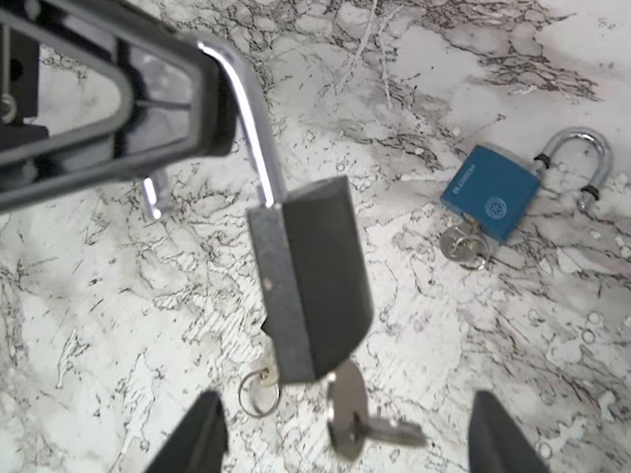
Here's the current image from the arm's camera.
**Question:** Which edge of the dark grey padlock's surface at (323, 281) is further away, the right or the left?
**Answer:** Right

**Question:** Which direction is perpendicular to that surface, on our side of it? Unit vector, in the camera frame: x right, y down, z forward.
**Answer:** x=0.71, y=-0.01, z=-0.70

